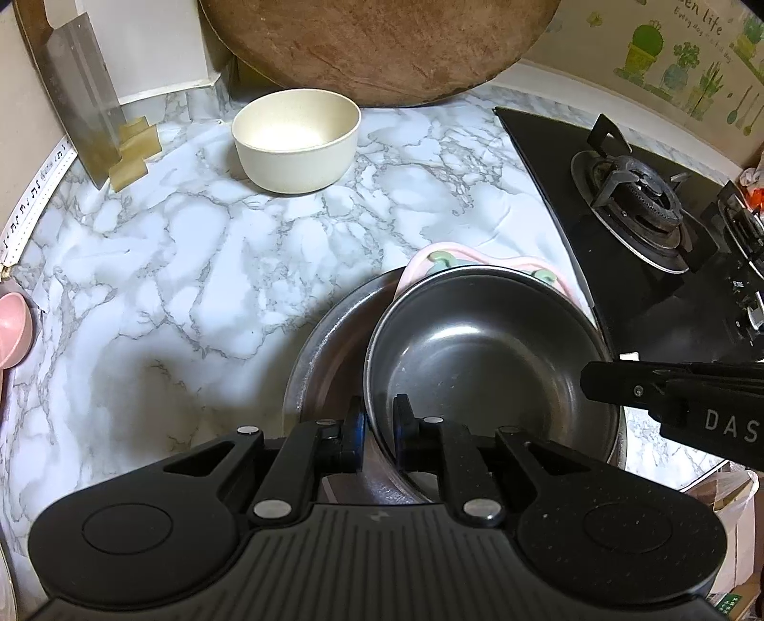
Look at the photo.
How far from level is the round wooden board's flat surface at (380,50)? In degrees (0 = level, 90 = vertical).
87 degrees
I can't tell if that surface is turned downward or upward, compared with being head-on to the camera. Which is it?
downward
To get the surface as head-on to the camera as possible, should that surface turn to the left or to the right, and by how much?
turn it to the left by 9 degrees
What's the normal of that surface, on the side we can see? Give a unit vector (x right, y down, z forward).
(0.15, 0.89, -0.43)
